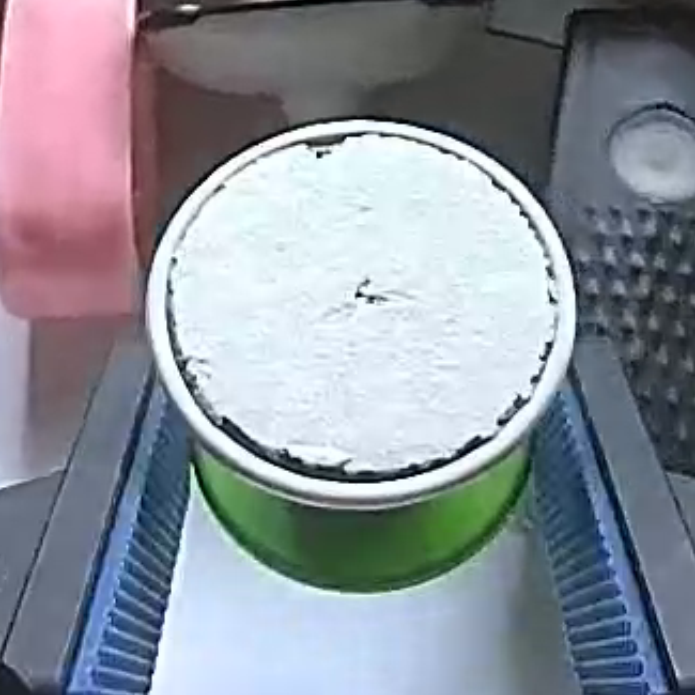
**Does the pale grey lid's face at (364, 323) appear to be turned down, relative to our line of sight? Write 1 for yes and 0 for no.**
0

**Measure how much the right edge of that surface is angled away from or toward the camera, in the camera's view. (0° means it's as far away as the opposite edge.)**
1° toward the camera

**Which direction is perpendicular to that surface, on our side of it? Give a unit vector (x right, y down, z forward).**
x=-0.03, y=-0.39, z=-0.92

